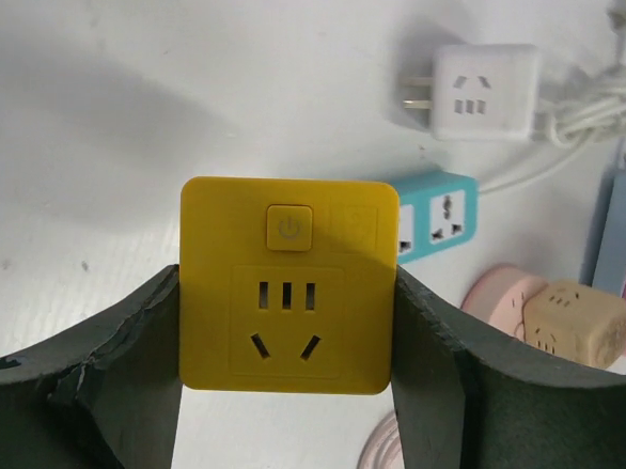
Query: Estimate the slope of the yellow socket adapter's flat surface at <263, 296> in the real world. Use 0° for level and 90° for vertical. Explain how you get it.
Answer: Normal (right, down, forward): [0.04, 0.10, -0.99]
Up: [0.53, 0.23, -0.81]
Result: 32 degrees.
